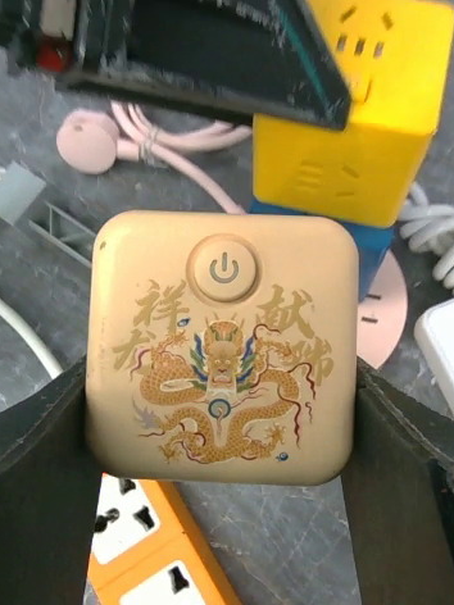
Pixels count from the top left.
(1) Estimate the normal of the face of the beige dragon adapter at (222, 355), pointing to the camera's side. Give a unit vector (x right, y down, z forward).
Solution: x=-0.01, y=-0.06, z=-1.00
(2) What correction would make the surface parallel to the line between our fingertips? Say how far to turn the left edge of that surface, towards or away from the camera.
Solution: Turn it 1° towards the camera
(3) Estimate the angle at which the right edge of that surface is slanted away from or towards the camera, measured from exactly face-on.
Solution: 1° towards
